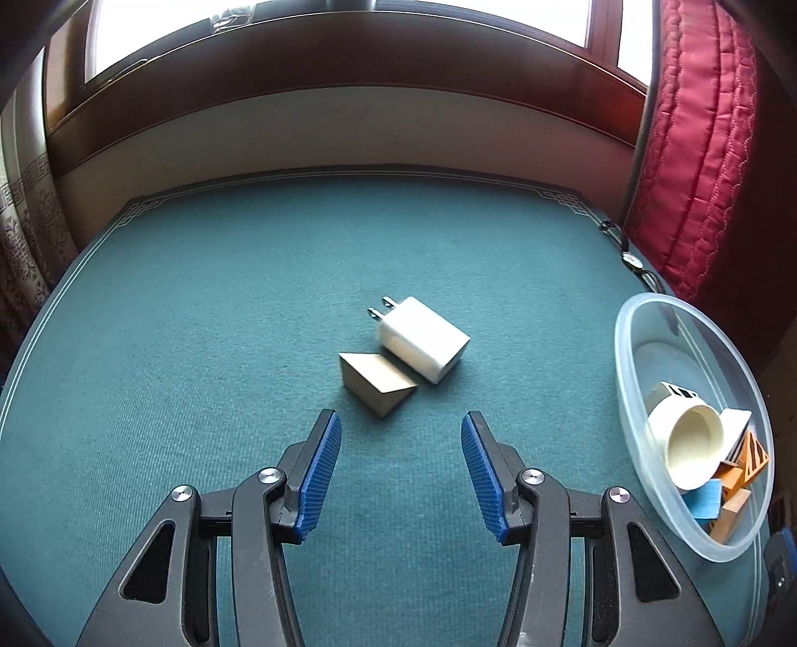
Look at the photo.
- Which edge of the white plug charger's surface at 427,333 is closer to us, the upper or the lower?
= The lower edge
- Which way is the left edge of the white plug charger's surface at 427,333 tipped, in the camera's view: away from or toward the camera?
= Toward the camera
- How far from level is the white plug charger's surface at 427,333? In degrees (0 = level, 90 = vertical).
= 5°
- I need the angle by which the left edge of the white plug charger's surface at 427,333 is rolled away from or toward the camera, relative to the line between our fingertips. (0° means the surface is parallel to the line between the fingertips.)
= Toward the camera by 4°
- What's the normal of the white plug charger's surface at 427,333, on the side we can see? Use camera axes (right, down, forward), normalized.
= [0.09, -0.60, -0.79]
